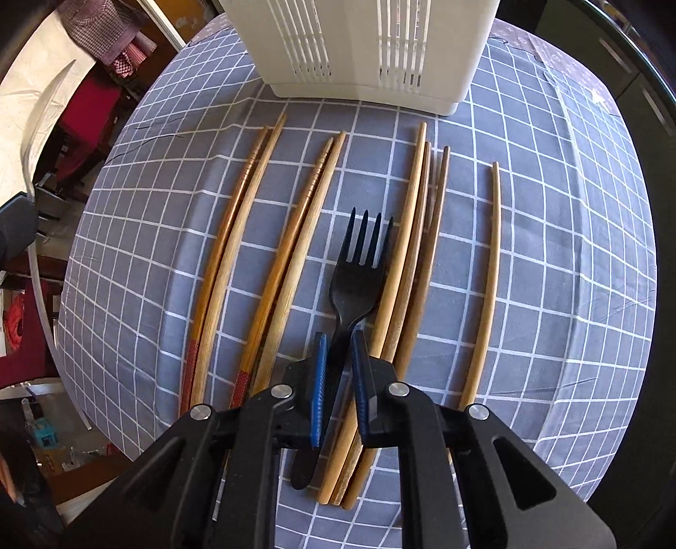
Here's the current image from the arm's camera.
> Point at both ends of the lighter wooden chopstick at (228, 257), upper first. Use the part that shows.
(286, 114) and (196, 407)
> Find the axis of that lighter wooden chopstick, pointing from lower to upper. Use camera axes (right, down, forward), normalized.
[0.27, -0.96, 0.10]
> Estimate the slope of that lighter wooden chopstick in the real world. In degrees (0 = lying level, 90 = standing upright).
0°
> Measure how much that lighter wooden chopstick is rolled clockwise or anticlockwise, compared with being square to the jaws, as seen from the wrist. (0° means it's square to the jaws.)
clockwise by 16°
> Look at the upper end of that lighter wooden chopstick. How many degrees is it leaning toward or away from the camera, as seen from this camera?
away by 4°
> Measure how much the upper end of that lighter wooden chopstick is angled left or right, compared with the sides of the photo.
right by 17°
